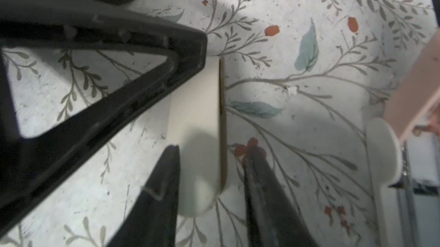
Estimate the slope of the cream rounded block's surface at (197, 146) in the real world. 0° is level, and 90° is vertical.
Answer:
11°
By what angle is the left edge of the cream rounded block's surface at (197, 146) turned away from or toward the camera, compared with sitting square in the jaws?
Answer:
away from the camera by 1°
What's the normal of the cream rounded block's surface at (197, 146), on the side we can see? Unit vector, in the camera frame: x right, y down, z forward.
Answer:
x=0.02, y=-0.20, z=-0.98
